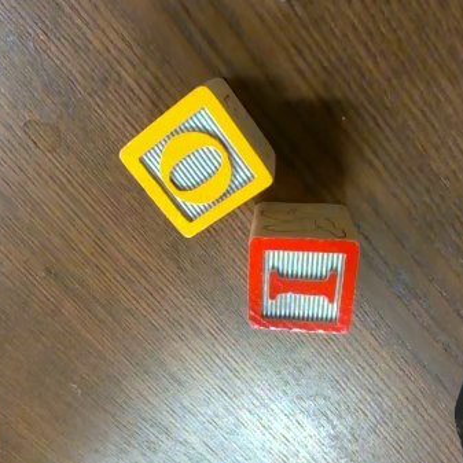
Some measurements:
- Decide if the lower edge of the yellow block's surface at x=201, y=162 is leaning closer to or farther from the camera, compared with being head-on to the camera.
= Farther from the camera
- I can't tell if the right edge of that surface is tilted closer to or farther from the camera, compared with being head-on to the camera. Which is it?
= Closer to the camera
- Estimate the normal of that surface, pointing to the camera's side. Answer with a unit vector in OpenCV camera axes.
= x=-0.09, y=0.37, z=-0.93
